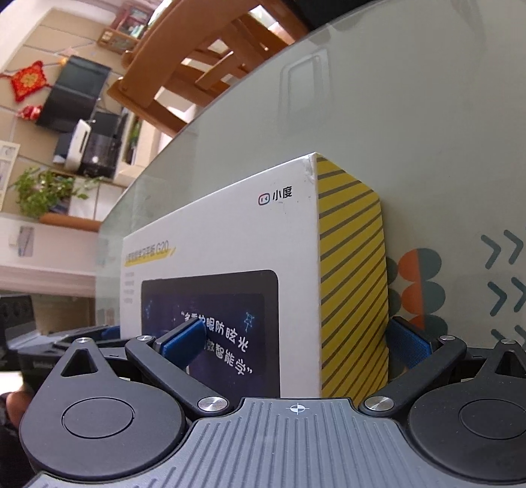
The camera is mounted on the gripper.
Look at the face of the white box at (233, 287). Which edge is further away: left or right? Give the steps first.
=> Normal (right, down, forward): [-0.68, -0.13, -0.72]
Result: left
